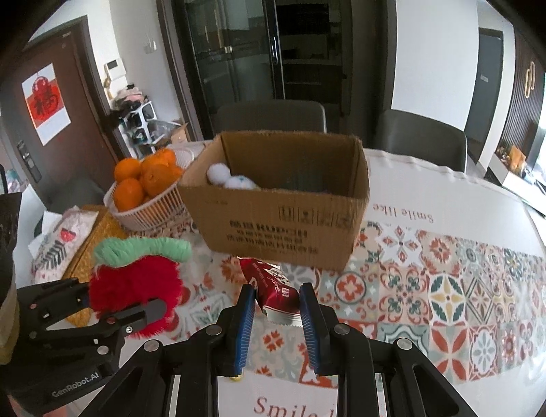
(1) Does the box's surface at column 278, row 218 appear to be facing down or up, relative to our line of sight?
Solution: Down.
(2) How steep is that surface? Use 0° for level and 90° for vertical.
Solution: 89°.
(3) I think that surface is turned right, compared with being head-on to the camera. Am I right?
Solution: No.
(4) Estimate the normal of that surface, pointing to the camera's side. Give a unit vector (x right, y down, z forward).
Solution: [-0.25, 0.71, -0.66]
